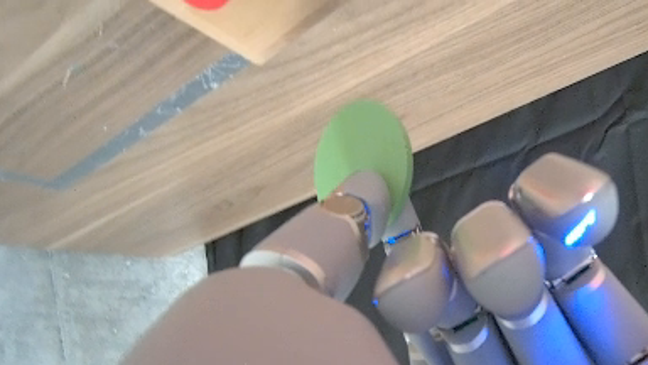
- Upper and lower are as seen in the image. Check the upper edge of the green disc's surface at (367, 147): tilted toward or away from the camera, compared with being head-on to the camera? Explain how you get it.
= Normal (right, down, forward): [-0.65, -0.22, -0.73]
Result: away
